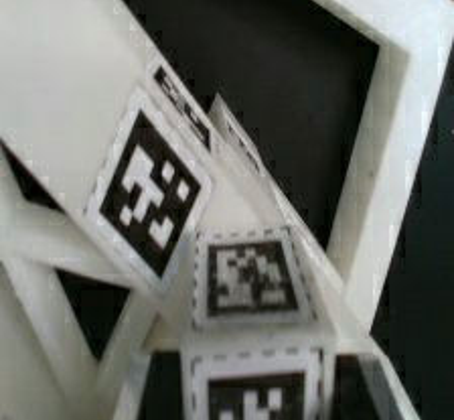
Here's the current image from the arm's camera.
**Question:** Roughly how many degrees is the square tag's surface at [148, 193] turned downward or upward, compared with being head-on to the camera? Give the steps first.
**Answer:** Normal (right, down, forward): (0.08, 0.33, -0.94)
Result: 18° down

